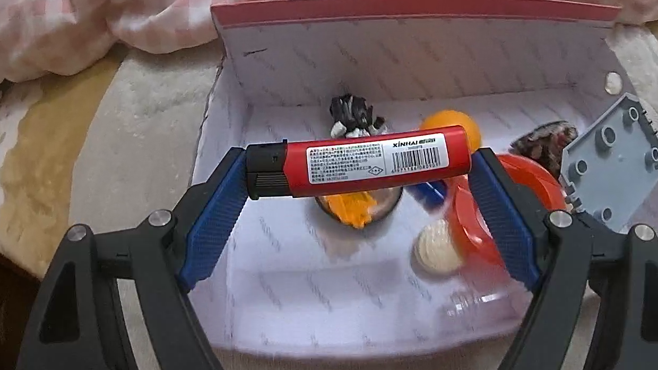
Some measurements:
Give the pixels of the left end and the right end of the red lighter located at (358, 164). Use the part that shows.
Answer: (246, 174) and (469, 146)
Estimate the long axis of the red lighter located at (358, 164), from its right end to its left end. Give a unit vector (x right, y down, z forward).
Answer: (-0.99, 0.12, 0.00)
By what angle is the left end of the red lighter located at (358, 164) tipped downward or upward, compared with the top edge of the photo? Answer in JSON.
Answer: {"direction": "down", "degrees": 7}
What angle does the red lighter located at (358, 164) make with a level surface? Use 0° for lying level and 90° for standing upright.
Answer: 0°.
